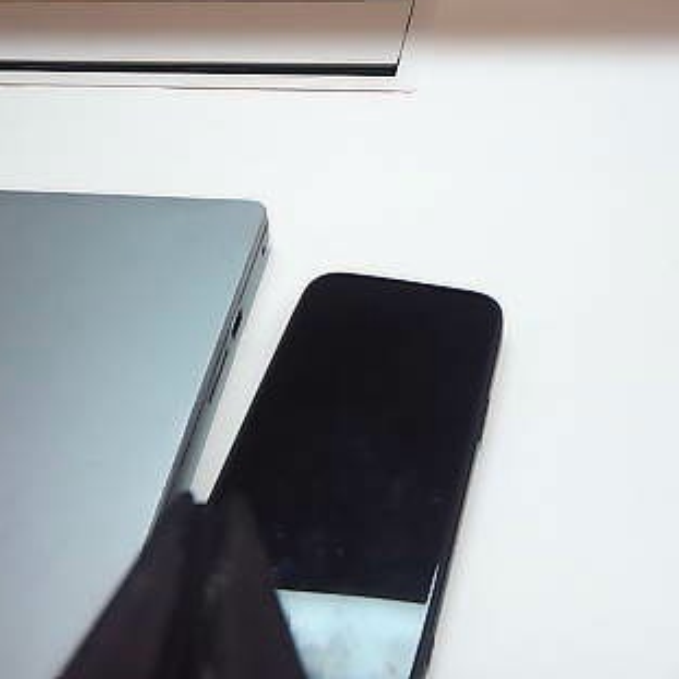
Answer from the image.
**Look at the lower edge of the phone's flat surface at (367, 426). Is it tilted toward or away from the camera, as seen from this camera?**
Toward.

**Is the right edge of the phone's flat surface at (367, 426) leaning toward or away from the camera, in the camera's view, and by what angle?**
5 degrees toward.

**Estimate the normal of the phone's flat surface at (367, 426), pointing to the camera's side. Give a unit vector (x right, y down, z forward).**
[-0.08, -0.74, -0.67]

